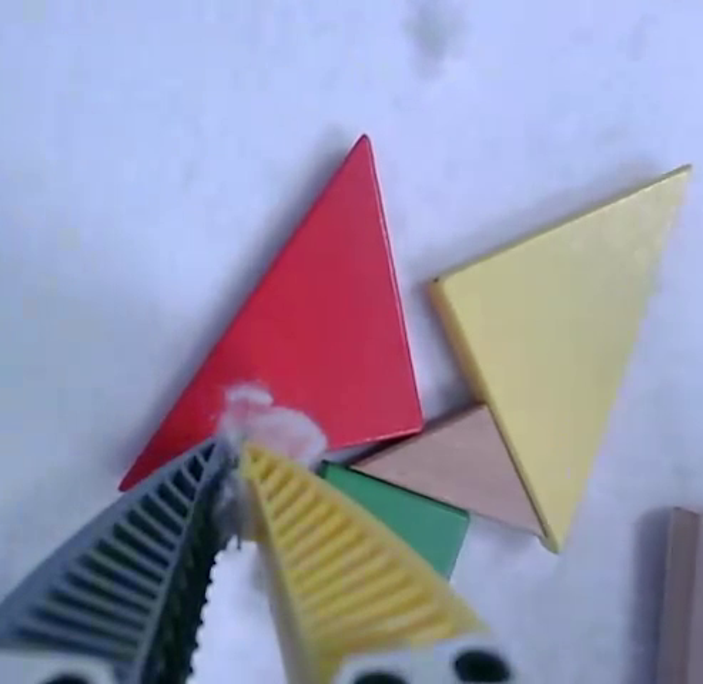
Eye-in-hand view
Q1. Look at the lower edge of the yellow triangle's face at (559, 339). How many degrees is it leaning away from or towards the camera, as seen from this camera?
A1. 1 degree towards

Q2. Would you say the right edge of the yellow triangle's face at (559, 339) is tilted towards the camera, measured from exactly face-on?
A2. no

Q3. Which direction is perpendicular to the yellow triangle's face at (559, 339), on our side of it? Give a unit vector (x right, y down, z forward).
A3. [0.23, -0.02, -0.97]

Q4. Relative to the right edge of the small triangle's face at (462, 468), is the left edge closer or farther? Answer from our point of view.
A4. closer

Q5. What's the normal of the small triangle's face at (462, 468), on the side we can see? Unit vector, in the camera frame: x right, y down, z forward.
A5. [0.21, 0.00, -0.98]

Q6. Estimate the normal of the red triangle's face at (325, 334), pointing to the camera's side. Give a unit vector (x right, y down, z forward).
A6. [0.19, -0.03, -0.98]

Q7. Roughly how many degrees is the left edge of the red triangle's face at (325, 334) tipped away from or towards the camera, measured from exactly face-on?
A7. 8 degrees towards

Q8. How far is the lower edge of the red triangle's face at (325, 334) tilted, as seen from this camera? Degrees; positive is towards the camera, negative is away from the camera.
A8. 2

